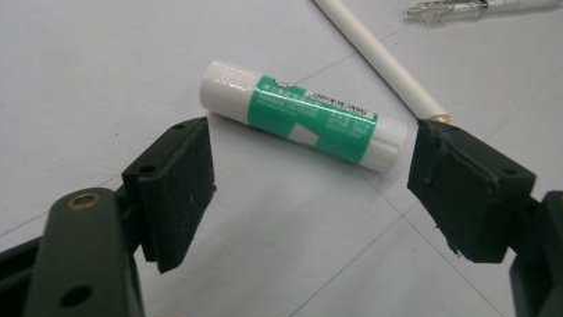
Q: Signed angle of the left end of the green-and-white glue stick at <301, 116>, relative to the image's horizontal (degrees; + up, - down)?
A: 20
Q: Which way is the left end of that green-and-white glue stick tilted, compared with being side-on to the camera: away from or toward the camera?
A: away
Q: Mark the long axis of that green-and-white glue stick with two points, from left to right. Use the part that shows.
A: <201, 81> and <400, 151>
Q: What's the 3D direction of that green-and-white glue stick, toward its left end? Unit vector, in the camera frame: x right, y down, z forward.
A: (-0.92, -0.35, 0.16)
